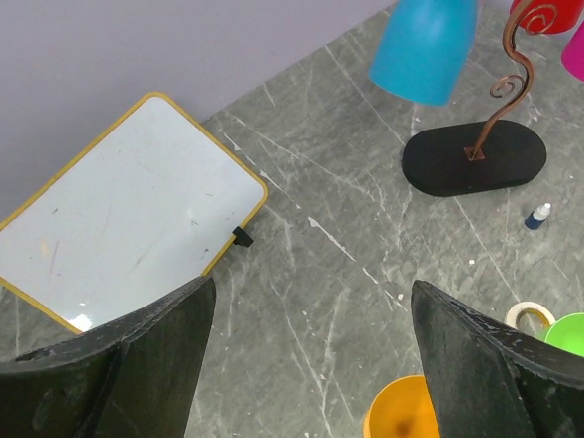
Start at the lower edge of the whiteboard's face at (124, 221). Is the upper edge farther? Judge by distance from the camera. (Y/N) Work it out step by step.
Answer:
Normal (right, down, forward): x=0.37, y=-0.19, z=-0.91
Result: Y
